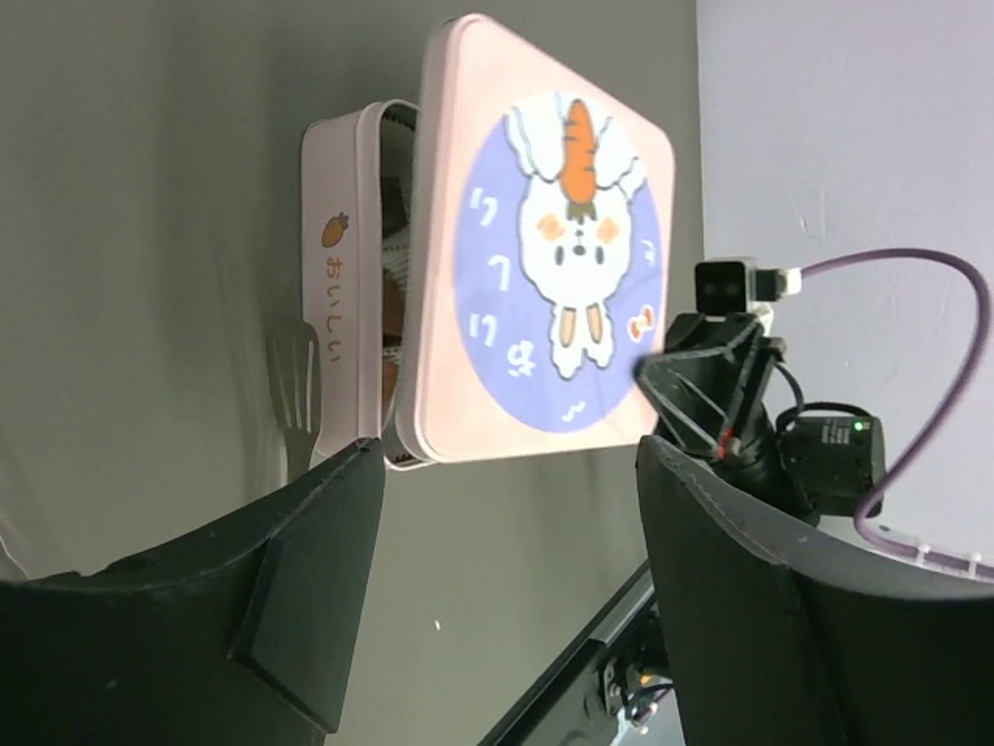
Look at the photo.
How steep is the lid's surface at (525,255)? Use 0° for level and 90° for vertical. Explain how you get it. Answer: Normal (right, down, forward): x=0.71, y=0.09, z=-0.70
Up: x=0.80, y=0.05, z=-0.60
Result: 8°
